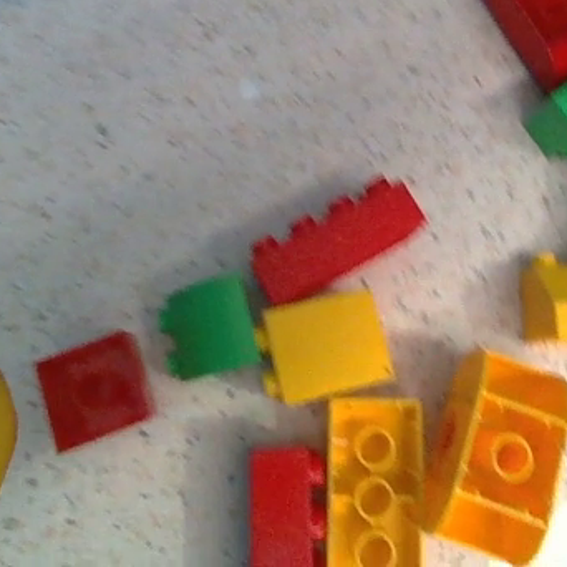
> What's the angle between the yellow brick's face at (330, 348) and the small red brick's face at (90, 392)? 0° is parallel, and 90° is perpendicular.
1°
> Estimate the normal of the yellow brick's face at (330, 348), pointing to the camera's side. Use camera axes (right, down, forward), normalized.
[0.01, -0.13, -0.99]
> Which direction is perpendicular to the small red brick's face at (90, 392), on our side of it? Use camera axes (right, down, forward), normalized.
[0.02, -0.15, -0.99]
